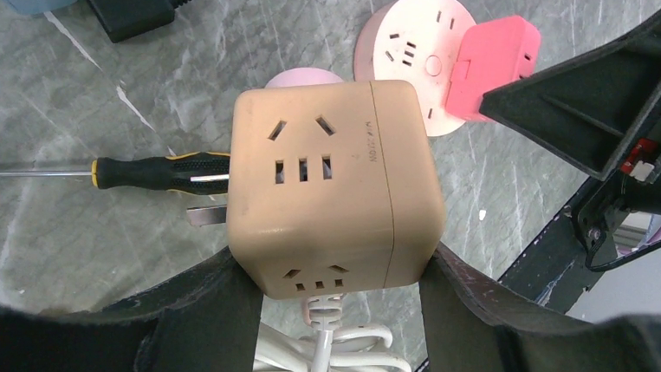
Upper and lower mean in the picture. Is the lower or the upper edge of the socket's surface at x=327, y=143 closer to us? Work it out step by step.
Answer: Normal (right, down, forward): [-0.07, -0.40, -0.91]
Result: lower
